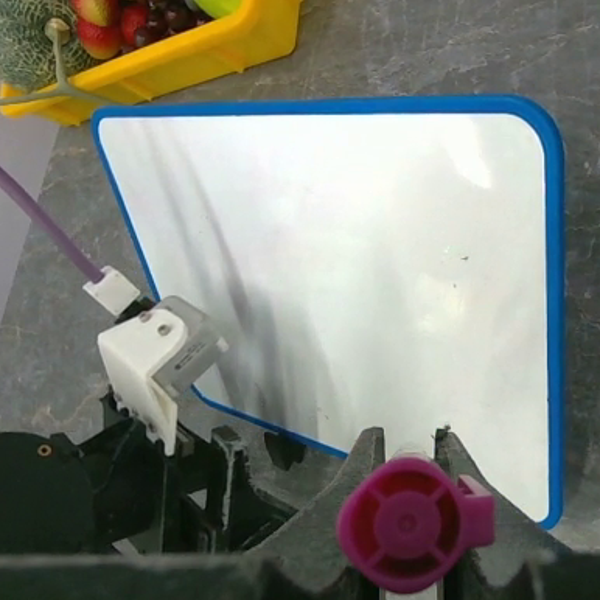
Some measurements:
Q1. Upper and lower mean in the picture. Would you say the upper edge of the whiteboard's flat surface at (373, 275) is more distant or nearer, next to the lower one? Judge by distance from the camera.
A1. Nearer.

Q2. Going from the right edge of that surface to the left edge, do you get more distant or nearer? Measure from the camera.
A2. More distant.

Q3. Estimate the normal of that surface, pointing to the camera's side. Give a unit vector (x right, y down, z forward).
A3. x=-0.67, y=0.44, z=-0.60

